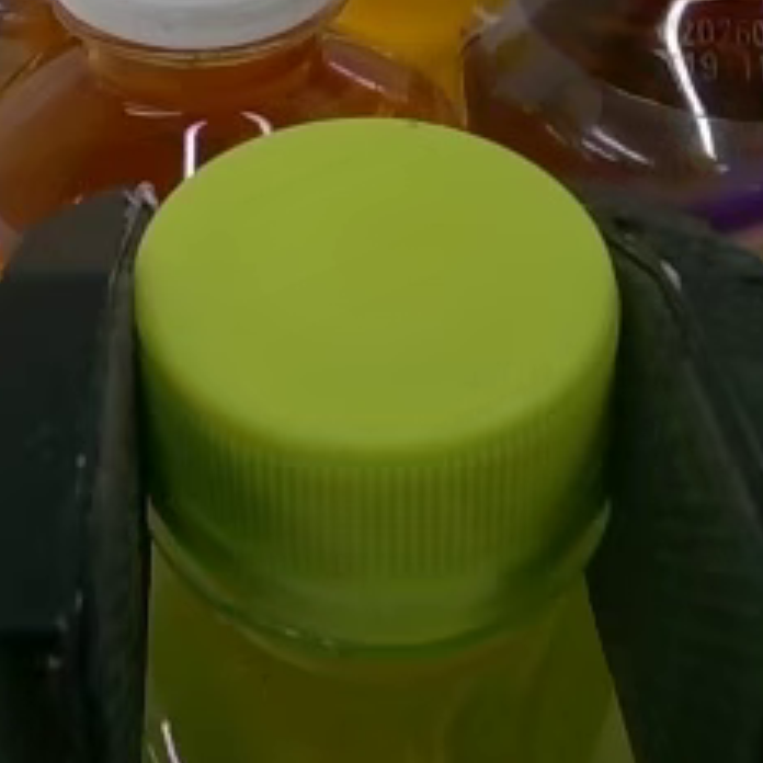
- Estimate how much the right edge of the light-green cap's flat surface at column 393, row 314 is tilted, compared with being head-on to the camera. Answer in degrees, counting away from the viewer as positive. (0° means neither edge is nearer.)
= 3
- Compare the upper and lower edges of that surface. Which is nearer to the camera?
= The lower edge
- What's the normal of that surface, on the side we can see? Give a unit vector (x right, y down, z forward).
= x=0.03, y=-0.72, z=-0.70
